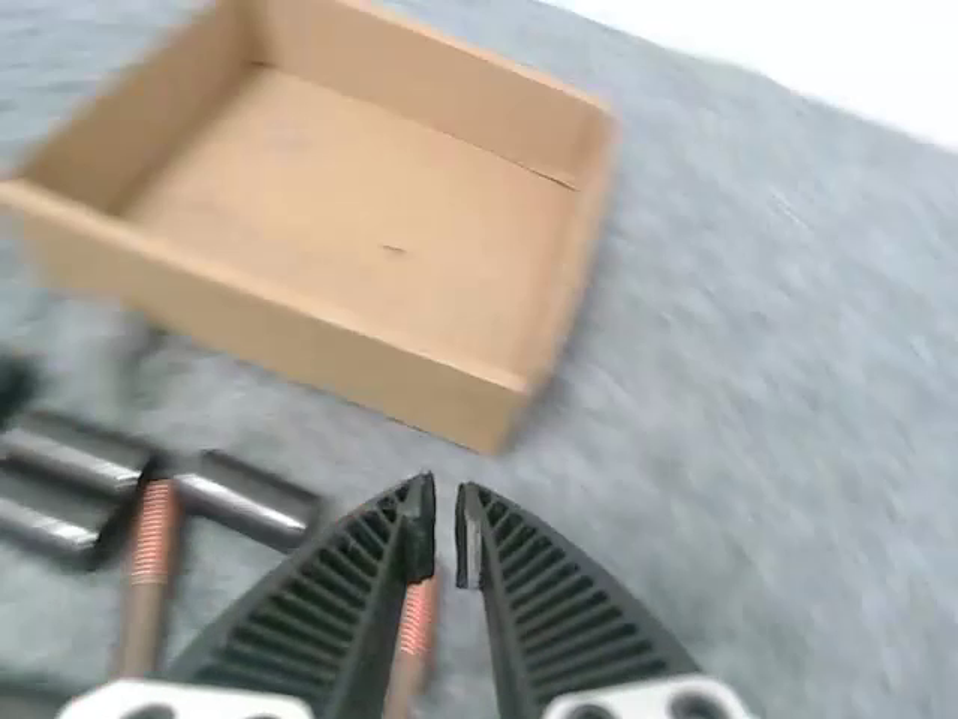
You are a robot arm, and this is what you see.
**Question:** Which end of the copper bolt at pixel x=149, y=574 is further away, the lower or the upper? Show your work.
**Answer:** Ends: lower x=136, y=676; upper x=163, y=479
Axis, upper to lower (right, down, forward): [0.11, 0.84, -0.54]
Result: Upper

